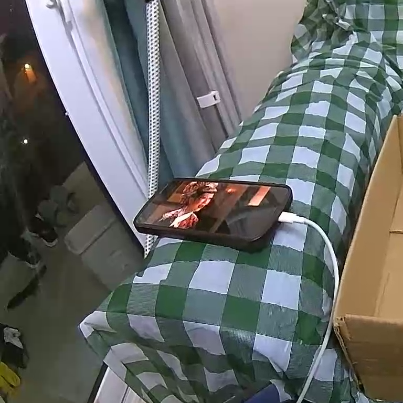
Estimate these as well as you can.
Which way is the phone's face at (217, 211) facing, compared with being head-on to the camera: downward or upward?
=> up
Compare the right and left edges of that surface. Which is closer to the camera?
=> right
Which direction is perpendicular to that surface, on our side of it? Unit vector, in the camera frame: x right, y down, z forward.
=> [-0.32, -0.77, -0.55]
